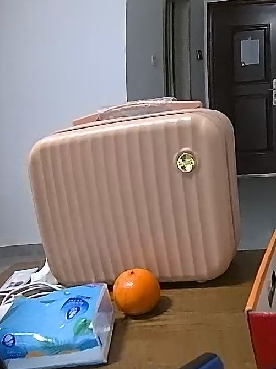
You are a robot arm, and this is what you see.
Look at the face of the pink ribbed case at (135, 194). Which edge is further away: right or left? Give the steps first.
Normal (right, down, forward): x=-0.34, y=0.22, z=-0.91
Result: left
